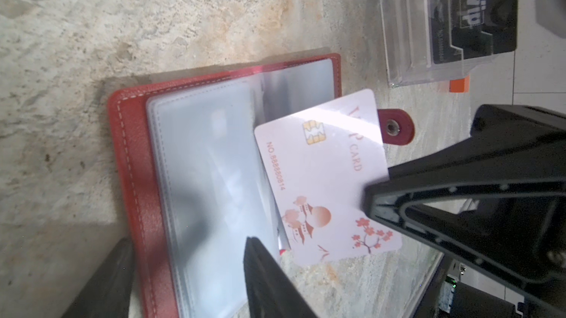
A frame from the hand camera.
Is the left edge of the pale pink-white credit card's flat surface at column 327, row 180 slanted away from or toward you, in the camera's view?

Toward

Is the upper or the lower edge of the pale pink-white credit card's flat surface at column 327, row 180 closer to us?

Upper

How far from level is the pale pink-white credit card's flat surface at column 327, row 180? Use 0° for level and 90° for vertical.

38°

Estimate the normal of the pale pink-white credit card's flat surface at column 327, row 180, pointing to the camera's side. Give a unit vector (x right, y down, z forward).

[0.30, 0.42, -0.85]

